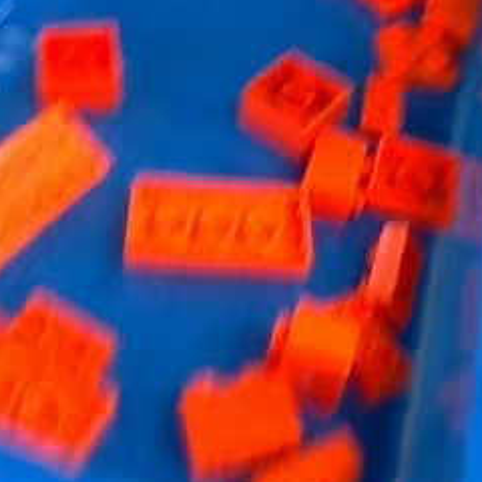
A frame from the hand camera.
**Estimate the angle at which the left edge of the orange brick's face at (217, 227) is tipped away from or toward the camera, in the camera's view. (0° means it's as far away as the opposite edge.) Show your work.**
Normal (right, down, forward): [0.10, -0.45, -0.89]
Result: 5° toward

